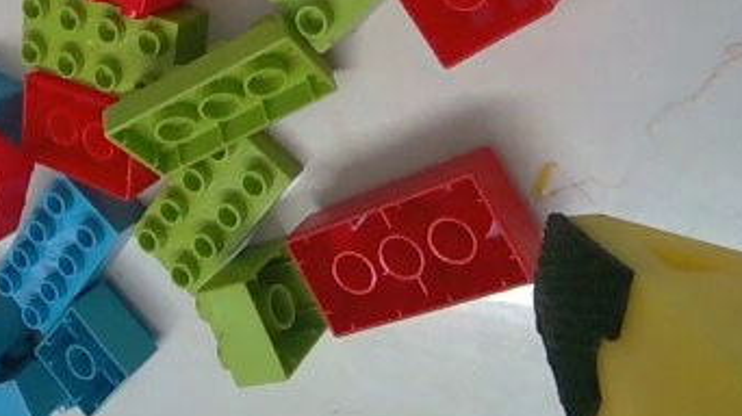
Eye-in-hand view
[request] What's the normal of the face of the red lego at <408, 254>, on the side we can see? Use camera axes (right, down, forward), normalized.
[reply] x=-0.35, y=0.39, z=-0.85
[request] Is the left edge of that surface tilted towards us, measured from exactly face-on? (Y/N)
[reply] N
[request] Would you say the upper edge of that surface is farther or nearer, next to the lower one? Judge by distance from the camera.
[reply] nearer
